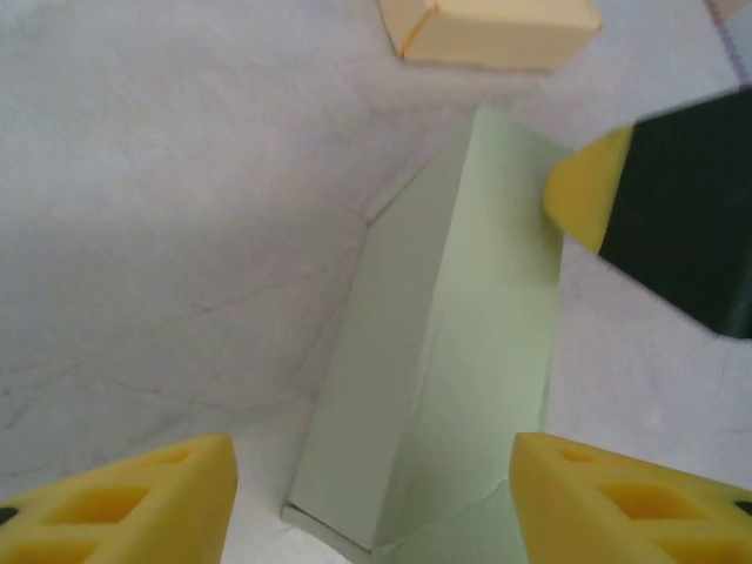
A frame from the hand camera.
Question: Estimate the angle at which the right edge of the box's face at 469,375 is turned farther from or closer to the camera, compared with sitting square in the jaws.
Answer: Farther by 17°.

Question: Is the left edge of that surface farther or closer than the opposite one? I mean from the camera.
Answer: Closer.

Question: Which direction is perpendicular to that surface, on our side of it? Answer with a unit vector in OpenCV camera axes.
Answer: x=0.29, y=-0.29, z=-0.91

